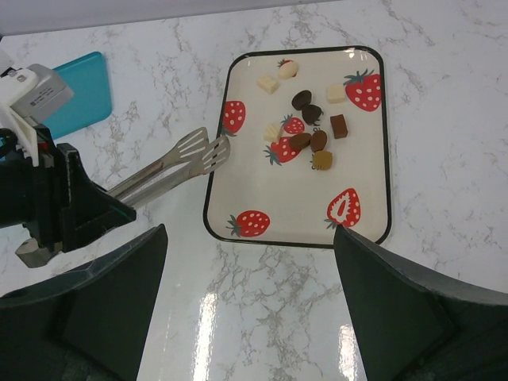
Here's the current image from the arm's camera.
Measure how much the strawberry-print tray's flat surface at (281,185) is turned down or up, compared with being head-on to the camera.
up by 23°
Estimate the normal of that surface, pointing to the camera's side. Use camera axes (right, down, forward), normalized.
[-0.19, -0.37, -0.91]
